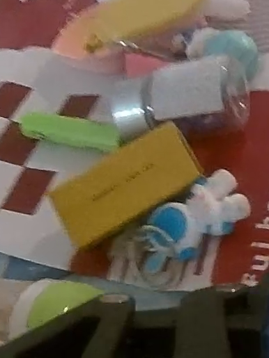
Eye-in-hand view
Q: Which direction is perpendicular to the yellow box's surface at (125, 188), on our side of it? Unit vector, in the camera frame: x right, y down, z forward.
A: (-0.13, -0.18, -0.98)
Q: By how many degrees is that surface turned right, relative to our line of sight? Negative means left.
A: -9
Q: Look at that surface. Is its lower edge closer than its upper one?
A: Yep.
